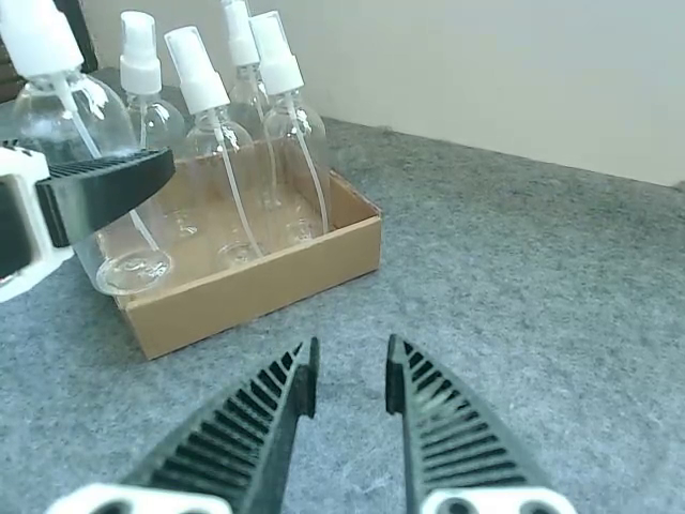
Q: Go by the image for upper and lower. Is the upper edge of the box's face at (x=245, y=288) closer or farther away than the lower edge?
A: Closer
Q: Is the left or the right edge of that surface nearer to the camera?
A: Left
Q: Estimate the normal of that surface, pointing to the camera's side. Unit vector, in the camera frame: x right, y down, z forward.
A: [0.48, 0.56, -0.68]
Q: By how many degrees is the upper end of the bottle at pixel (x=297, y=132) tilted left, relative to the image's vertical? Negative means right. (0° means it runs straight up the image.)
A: 16
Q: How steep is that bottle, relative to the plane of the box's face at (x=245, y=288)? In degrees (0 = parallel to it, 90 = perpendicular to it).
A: 7°
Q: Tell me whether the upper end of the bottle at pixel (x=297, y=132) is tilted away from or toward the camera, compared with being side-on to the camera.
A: Toward
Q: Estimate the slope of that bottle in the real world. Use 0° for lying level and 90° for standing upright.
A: 80°
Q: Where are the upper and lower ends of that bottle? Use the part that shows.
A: (x=263, y=13) and (x=327, y=236)
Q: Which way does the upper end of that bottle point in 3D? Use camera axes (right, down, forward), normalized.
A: [-0.21, -0.77, -0.60]
